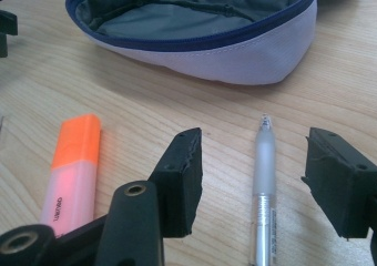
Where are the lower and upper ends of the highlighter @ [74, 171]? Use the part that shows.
[63, 236] and [84, 113]
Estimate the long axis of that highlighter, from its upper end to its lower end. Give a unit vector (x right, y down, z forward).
[0.15, 0.74, -0.66]
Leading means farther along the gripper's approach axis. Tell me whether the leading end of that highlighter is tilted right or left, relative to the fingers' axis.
Left.
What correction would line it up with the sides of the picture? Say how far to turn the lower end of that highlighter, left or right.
Turn it right by 10°.
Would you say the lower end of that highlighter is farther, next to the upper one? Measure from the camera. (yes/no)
No.
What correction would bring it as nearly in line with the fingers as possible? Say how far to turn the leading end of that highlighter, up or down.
Turn it down by 32°.
